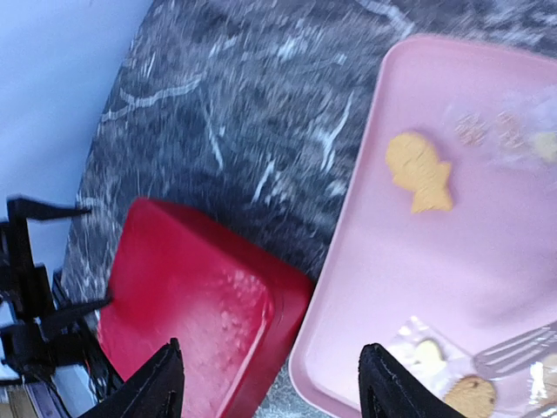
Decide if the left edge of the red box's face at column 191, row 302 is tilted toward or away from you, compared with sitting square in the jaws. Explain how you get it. Normal (right, down, forward): x=-0.48, y=-0.17, z=-0.86
Line between the fingertips: x=1.00, y=-0.01, z=0.02
Result: away from me
